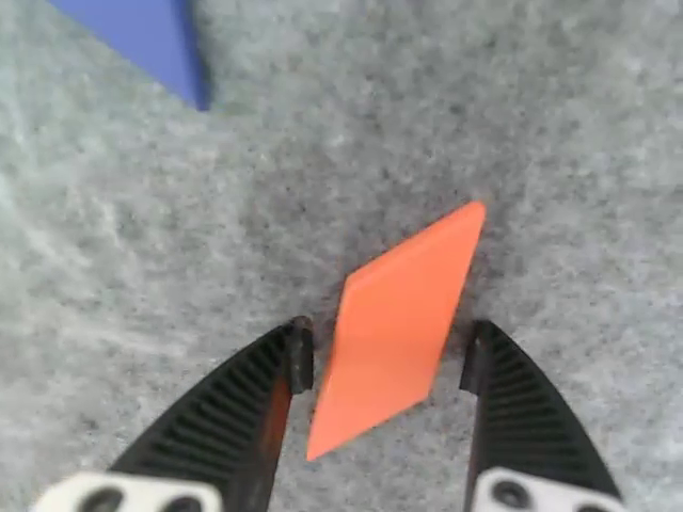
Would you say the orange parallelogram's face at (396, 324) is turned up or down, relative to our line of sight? Down
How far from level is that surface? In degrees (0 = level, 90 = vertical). 4 deg
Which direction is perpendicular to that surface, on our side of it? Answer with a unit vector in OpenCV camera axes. x=0.05, y=0.32, z=-0.94
